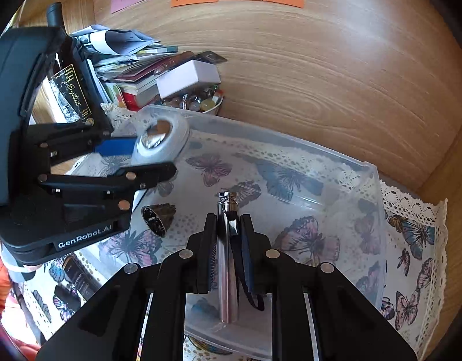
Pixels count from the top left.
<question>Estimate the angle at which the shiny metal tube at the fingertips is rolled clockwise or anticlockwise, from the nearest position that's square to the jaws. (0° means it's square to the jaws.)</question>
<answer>3 degrees anticlockwise</answer>
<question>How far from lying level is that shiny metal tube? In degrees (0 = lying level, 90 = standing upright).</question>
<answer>24 degrees</answer>
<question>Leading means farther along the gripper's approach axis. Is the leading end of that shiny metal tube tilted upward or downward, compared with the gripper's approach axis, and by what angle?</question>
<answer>59 degrees up</answer>
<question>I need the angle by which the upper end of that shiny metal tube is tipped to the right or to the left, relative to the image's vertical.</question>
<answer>3 degrees left</answer>
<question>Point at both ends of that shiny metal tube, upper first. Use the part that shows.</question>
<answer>(223, 192) and (229, 323)</answer>
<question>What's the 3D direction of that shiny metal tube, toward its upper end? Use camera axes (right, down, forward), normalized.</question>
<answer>(-0.05, -0.97, 0.25)</answer>
